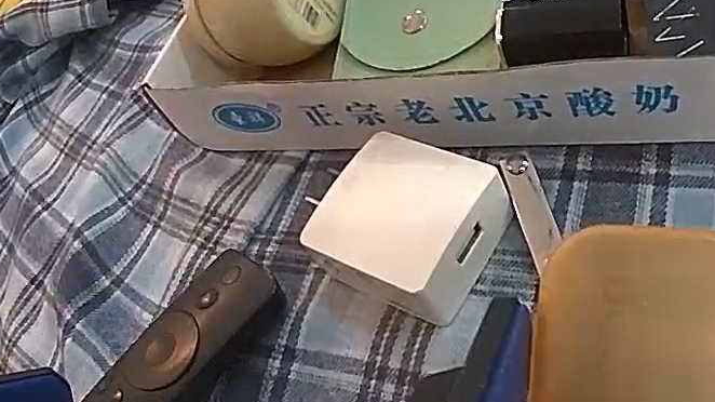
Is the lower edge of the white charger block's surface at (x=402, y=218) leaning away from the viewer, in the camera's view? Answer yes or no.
no
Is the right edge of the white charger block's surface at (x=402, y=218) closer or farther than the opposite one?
closer
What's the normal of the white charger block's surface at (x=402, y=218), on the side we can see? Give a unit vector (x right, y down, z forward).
(-0.43, -0.55, -0.71)
